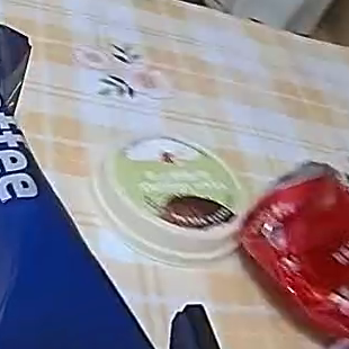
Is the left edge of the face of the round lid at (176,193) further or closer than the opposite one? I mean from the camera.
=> Closer
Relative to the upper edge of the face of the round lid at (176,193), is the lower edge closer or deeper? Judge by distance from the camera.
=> Closer
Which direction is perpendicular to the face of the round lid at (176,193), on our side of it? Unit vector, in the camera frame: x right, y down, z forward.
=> (0.38, -0.70, -0.60)
